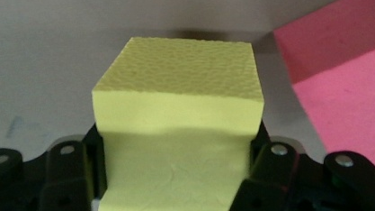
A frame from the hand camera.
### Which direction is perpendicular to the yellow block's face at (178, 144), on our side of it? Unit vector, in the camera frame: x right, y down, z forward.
(-0.06, 0.53, -0.85)

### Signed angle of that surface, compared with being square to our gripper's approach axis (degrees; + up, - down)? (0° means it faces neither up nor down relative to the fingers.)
-10

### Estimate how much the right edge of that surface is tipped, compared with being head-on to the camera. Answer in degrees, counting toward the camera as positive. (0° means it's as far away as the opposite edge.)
6

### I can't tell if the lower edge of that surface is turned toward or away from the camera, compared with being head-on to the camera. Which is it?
away

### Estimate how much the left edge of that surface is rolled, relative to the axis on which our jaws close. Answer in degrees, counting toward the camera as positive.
-1

